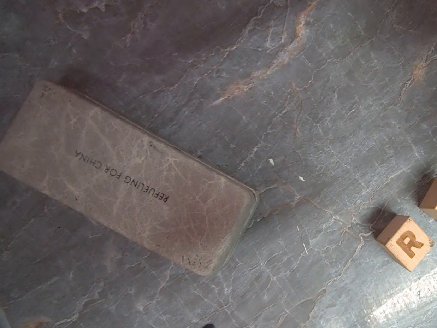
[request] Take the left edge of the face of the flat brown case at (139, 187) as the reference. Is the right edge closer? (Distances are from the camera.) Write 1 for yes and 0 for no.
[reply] 1
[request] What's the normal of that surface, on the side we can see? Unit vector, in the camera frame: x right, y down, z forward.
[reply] [-0.35, -0.13, -0.93]
